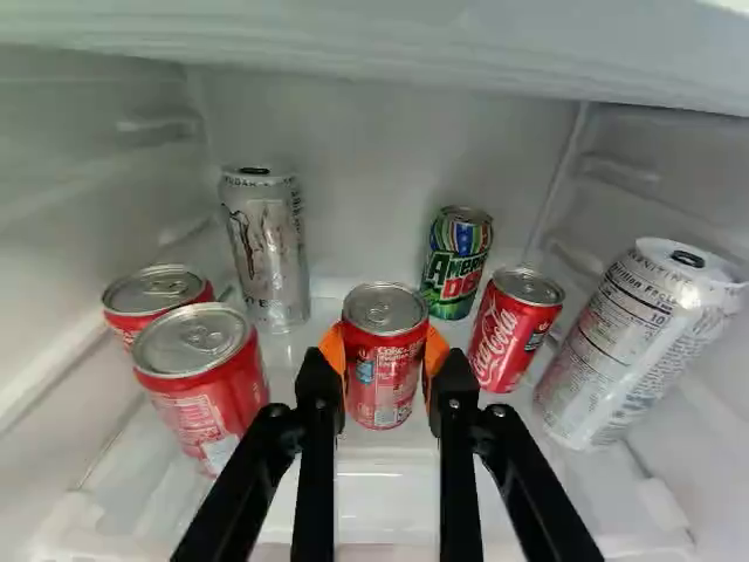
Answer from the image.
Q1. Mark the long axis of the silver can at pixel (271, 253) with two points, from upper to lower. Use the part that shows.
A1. (256, 165) and (284, 332)

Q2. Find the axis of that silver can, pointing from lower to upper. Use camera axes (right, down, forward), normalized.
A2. (0.05, -0.86, -0.51)

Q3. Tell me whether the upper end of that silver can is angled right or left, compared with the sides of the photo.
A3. Left.

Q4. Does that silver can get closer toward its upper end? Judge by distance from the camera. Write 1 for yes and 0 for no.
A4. 1

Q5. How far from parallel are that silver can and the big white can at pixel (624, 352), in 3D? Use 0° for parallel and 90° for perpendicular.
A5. 2 deg.

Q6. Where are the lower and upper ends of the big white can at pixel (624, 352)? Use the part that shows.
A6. (559, 443) and (695, 246)

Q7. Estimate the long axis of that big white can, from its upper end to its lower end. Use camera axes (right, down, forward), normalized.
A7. (-0.07, 0.87, 0.48)

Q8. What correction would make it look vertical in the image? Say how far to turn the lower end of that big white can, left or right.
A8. Turn it right by 35 deg.

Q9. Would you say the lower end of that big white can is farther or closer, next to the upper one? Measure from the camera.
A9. Farther.

